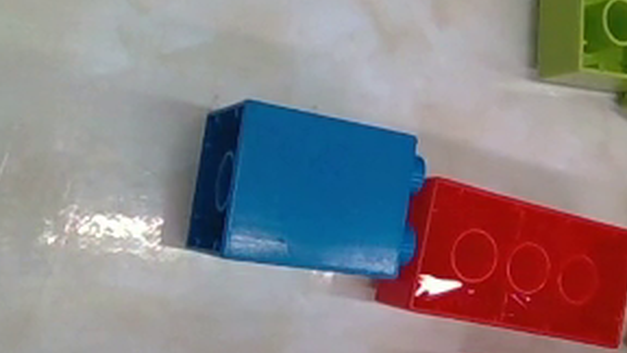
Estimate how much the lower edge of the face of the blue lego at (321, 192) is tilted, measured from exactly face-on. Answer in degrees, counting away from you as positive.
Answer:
-2
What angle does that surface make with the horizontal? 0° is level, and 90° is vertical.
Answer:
1 degree
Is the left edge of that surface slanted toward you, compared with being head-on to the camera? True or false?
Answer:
true
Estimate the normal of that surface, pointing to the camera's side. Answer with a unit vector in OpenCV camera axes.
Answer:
x=0.34, y=-0.04, z=-0.94
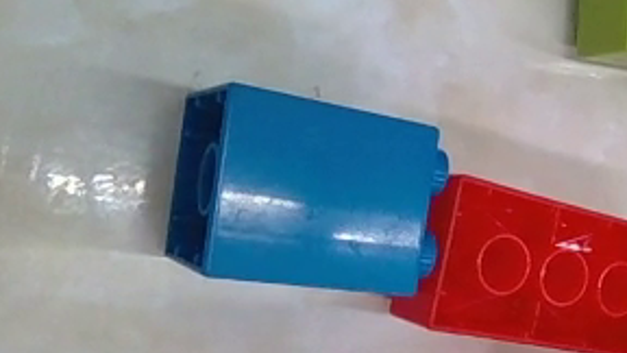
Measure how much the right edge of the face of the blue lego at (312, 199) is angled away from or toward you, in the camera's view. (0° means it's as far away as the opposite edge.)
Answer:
away by 19 degrees
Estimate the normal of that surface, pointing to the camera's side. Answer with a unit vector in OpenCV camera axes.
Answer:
x=0.33, y=0.00, z=-0.94
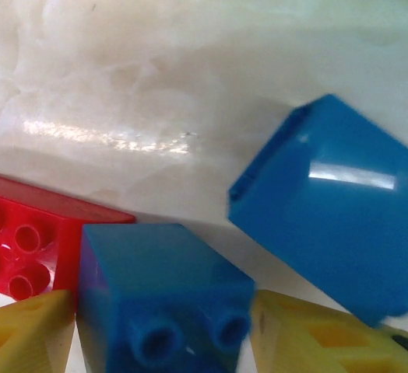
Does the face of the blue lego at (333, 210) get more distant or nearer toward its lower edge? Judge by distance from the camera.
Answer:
more distant
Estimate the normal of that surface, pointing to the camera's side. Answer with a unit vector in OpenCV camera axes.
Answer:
x=-0.10, y=0.15, z=-0.98
